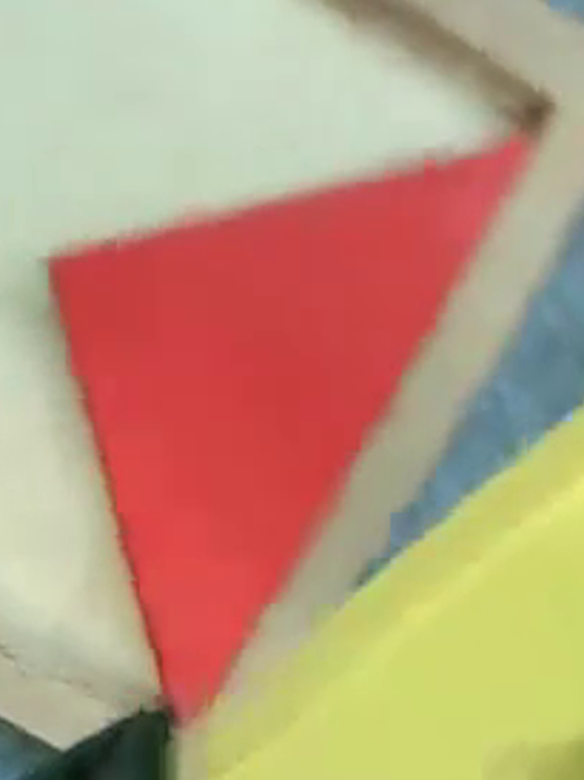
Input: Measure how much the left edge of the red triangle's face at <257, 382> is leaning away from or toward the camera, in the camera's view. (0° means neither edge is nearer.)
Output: Toward the camera by 3°.
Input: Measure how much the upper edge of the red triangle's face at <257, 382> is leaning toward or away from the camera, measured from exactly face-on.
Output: 0°.
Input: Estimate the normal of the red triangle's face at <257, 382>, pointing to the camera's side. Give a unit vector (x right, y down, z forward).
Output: x=0.08, y=0.00, z=-1.00
